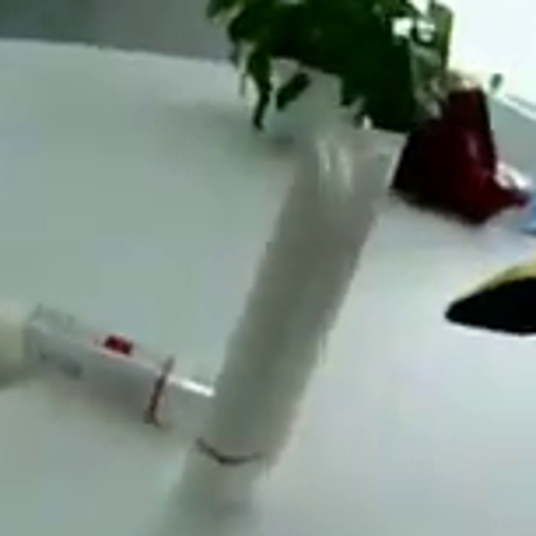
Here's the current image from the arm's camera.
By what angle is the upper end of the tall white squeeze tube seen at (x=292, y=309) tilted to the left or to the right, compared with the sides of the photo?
21 degrees to the right
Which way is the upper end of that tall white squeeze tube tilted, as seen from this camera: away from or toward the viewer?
Toward the viewer
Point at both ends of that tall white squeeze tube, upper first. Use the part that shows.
(x=359, y=123) and (x=218, y=493)
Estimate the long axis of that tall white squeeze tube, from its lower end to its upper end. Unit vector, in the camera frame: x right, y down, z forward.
x=0.32, y=-0.89, z=-0.34
